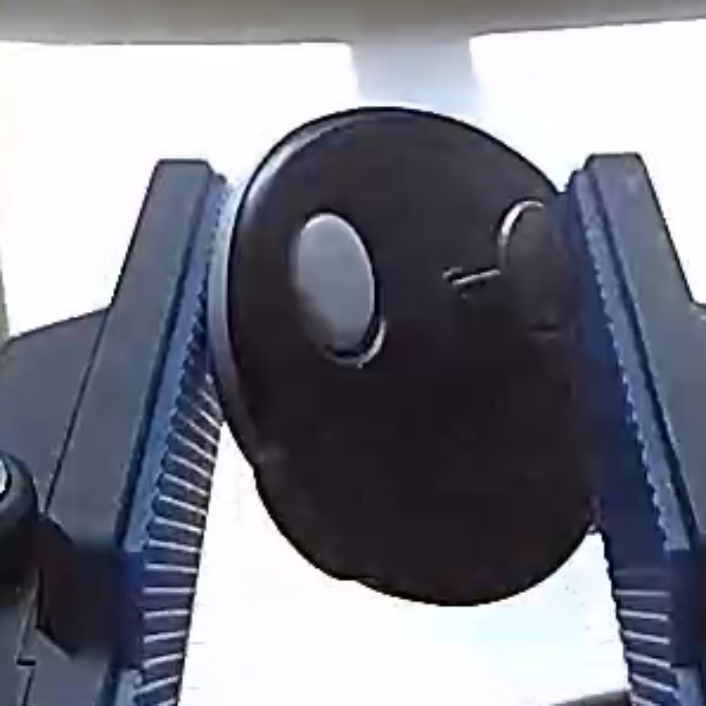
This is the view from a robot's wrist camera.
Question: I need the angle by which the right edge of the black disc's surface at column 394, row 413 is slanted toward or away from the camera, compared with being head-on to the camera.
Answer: Away from the camera by 19 degrees.

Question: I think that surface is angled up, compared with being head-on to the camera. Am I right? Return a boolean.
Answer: False

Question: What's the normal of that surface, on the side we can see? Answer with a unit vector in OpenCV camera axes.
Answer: x=0.29, y=0.21, z=-0.93

